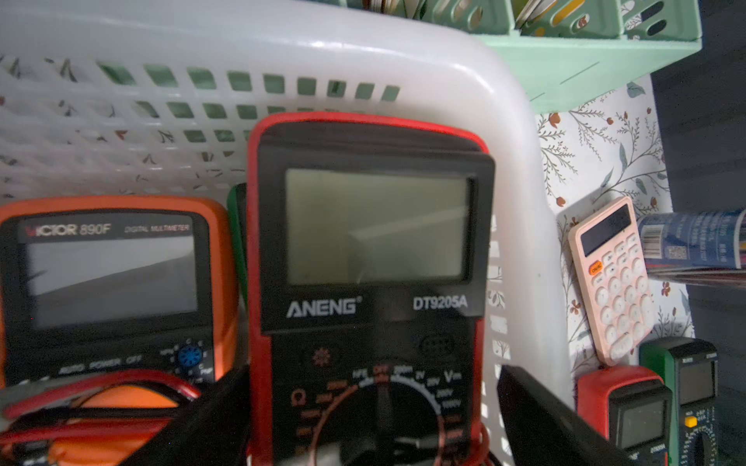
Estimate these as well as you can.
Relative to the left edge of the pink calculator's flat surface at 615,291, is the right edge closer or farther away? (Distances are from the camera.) farther away
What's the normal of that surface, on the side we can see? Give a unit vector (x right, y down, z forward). x=0.33, y=0.03, z=-0.94
